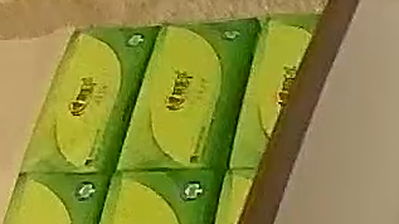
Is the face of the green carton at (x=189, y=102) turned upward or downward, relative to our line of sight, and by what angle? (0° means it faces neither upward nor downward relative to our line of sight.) up by 42°
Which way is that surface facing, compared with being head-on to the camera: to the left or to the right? left
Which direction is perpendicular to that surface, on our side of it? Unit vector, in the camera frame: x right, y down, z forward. (-0.32, -0.63, -0.71)
